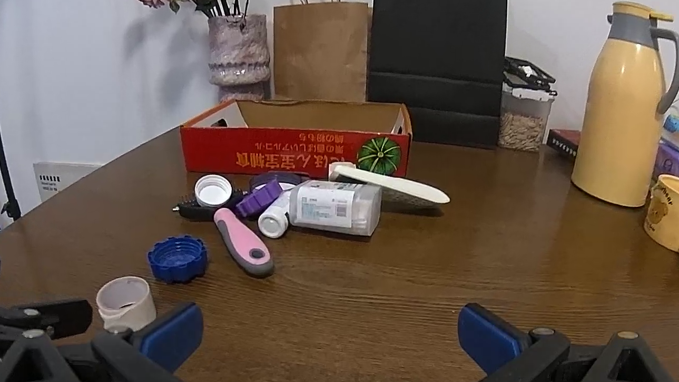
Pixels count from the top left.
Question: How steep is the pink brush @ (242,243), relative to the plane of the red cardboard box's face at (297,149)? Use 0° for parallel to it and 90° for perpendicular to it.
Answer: 49 degrees.

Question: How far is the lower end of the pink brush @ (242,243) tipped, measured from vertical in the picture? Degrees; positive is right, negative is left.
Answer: 37

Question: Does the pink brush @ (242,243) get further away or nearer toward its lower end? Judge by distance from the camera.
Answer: Nearer.

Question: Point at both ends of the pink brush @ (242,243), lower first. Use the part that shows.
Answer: (267,276) and (217,209)

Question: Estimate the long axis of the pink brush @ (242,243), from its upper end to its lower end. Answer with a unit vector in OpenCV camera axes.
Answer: [0.56, 0.40, -0.72]

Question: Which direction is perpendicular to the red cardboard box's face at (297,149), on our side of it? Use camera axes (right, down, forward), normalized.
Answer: [-0.11, 0.43, -0.90]

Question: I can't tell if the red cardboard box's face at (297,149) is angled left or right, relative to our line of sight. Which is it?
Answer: Left.

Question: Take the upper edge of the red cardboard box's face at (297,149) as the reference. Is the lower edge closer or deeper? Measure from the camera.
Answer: Deeper.

